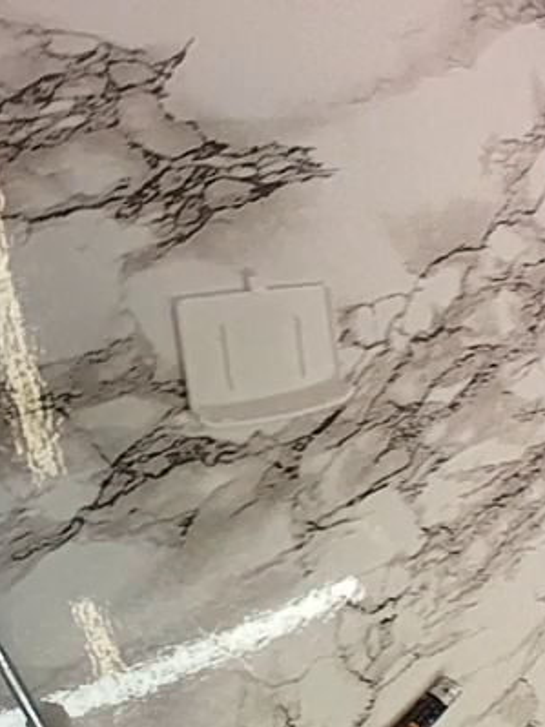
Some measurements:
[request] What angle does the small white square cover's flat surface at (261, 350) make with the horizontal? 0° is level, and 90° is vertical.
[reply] 0 deg
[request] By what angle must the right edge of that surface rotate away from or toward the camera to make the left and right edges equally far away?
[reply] Turn it toward the camera by 28 deg
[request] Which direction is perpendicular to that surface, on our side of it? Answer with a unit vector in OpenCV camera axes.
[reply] (0.48, -0.01, -0.88)
